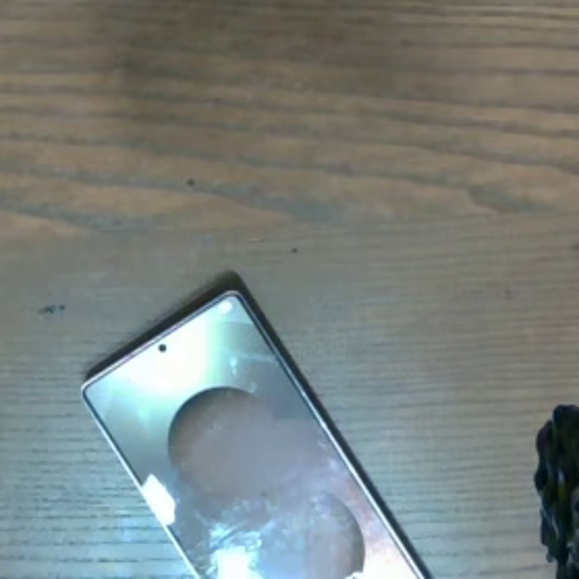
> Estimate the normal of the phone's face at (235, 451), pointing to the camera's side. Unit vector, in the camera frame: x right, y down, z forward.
(0.10, 0.11, -0.99)
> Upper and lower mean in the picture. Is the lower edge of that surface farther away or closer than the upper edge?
farther away
